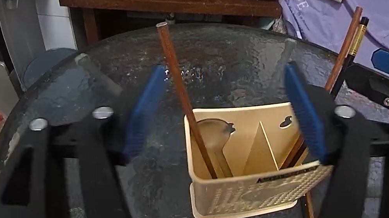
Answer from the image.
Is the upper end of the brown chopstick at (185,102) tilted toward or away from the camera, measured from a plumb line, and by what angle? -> Away by 10°.
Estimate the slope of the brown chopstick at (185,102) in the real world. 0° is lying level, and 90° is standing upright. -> 71°.
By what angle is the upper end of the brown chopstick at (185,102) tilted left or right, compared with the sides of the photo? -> Left by 19°.
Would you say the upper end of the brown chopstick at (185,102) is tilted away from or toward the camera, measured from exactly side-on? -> Toward.
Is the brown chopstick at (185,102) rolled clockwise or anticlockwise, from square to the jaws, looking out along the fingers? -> Anticlockwise.
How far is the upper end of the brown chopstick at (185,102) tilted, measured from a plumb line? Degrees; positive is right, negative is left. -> -16
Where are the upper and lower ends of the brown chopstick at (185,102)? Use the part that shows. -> (161,22) and (214,178)
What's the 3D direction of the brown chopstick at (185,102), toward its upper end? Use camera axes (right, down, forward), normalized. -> (-0.23, -0.76, -0.61)
